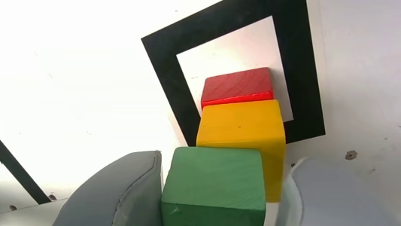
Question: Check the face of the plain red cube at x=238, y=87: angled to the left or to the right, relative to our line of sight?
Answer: Left

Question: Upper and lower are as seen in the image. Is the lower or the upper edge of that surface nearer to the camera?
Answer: Lower

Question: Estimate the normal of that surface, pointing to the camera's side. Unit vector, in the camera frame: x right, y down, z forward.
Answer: (-0.20, -0.88, -0.44)

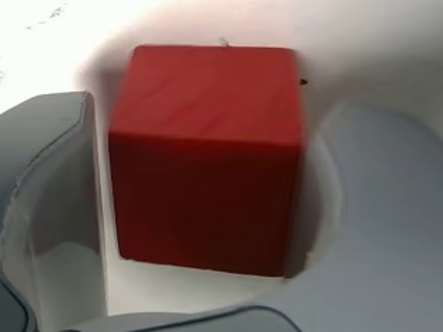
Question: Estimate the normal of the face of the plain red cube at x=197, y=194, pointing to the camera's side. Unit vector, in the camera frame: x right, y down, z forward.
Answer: (-0.09, 0.49, -0.86)

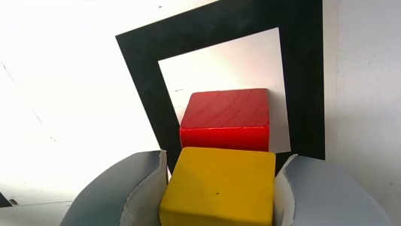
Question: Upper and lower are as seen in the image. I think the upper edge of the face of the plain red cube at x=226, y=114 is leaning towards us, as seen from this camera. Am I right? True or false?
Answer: False

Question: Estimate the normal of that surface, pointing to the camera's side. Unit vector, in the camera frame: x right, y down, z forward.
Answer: (-0.11, -0.88, -0.47)

